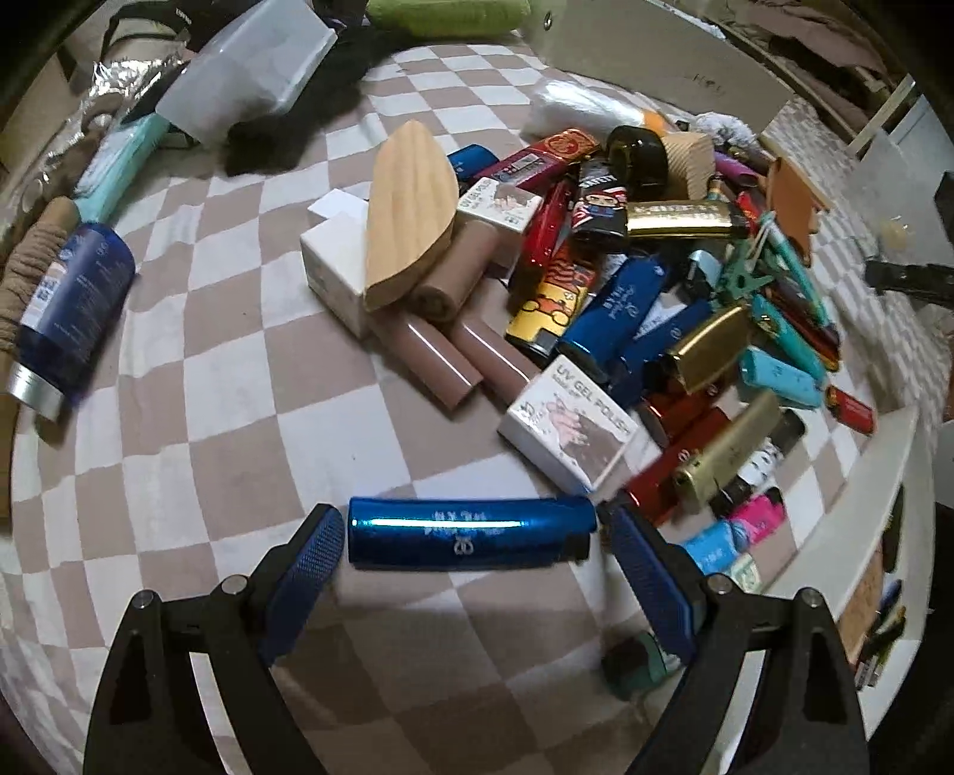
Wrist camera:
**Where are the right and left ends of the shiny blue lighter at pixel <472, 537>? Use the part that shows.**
<597, 529> and <347, 535>

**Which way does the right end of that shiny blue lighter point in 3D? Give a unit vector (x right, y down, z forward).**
x=0.99, y=0.02, z=0.12

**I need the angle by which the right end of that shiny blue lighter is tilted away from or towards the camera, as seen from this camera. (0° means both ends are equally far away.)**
away from the camera by 7°

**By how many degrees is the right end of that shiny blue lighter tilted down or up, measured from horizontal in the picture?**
up by 1°

